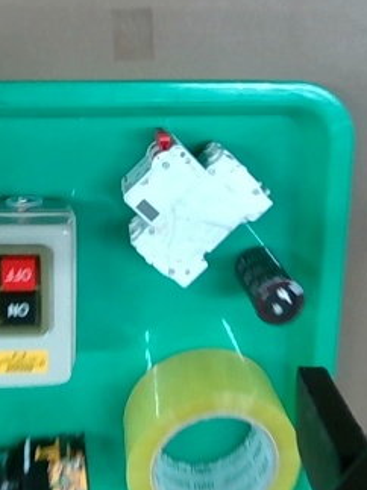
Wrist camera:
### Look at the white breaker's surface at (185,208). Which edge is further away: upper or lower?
lower

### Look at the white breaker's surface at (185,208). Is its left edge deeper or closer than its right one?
closer

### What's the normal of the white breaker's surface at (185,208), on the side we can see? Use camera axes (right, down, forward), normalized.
x=0.15, y=0.36, z=-0.92

